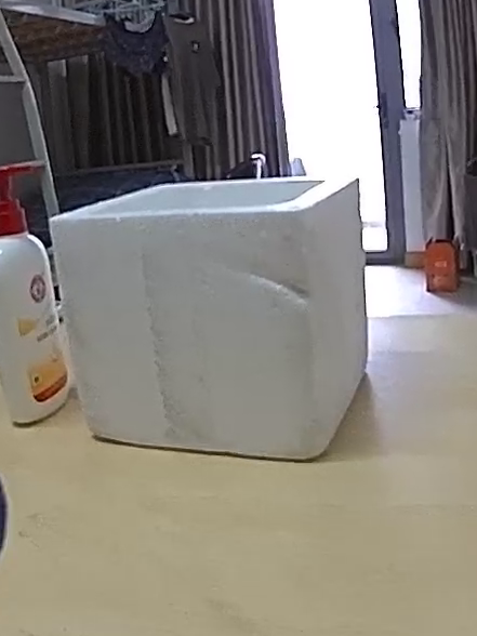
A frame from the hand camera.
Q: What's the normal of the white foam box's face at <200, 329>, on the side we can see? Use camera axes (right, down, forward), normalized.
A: [-0.34, 0.32, -0.89]
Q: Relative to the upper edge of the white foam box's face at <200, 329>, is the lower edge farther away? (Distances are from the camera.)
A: yep
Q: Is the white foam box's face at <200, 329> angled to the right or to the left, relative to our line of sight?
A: left
